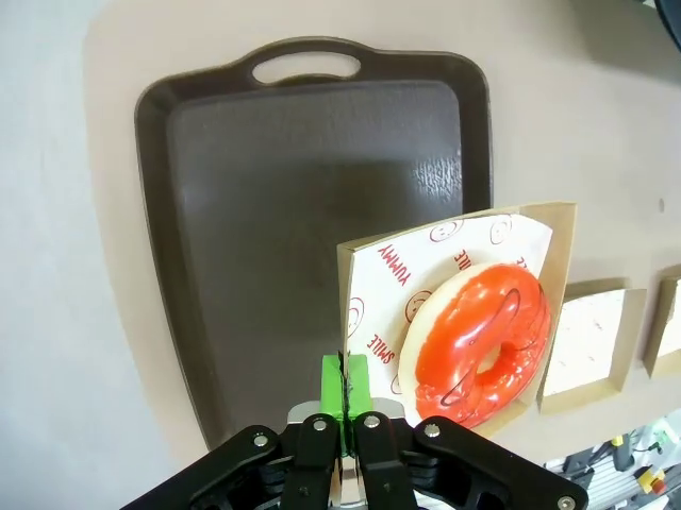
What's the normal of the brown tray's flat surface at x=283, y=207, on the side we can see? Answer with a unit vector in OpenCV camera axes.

x=0.04, y=0.27, z=-0.96

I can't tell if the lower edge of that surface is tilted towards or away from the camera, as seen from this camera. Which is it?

Away

